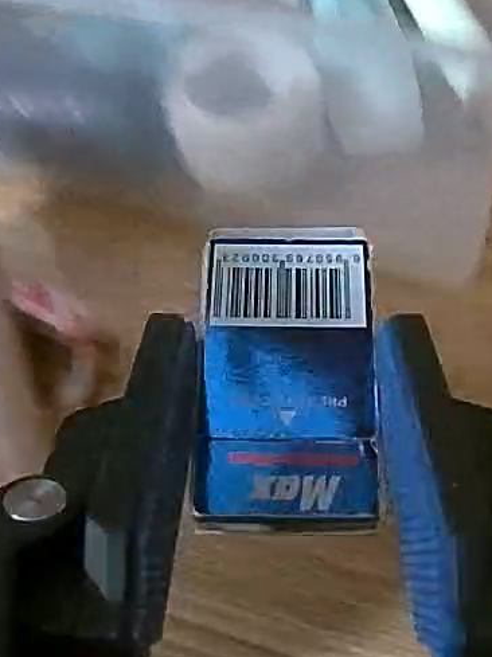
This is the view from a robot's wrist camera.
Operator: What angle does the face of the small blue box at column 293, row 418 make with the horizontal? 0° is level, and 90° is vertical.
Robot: 18 degrees
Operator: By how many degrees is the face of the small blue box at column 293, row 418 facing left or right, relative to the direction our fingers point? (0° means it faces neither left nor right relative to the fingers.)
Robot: 2 degrees left
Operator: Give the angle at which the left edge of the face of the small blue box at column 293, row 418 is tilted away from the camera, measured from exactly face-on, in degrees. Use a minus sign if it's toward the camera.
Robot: 0
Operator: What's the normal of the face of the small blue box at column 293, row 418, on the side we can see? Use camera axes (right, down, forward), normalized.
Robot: [-0.06, -0.24, -0.97]
